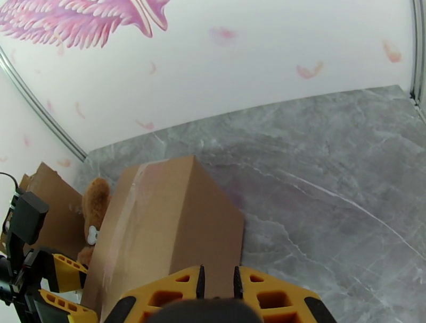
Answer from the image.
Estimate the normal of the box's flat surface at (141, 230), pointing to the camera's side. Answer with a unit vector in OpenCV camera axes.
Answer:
(-0.42, -0.60, -0.68)
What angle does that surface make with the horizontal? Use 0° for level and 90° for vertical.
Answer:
1 deg
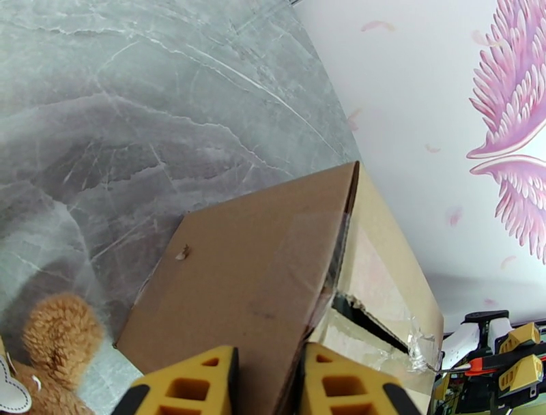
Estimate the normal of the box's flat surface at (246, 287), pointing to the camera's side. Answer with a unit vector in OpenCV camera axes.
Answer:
(-0.63, -0.63, -0.45)
